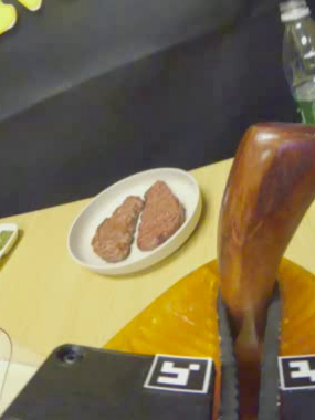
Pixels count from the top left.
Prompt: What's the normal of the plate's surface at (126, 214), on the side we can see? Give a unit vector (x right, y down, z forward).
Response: (-0.45, -0.68, -0.58)

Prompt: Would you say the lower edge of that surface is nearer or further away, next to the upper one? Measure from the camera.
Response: nearer

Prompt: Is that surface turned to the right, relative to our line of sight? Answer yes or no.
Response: no

